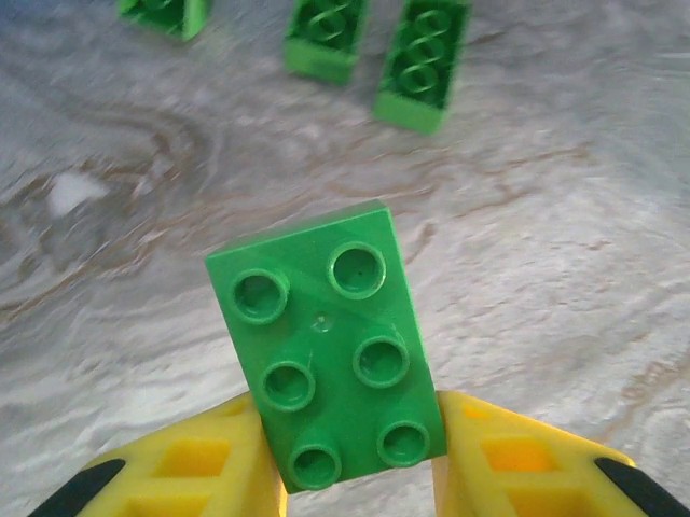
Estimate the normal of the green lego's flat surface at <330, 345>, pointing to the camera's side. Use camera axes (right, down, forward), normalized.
[0.02, 0.12, -0.99]
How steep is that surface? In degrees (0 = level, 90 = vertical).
22 degrees
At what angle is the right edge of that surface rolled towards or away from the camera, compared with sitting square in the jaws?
Away by 3 degrees
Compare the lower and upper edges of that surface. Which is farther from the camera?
Lower
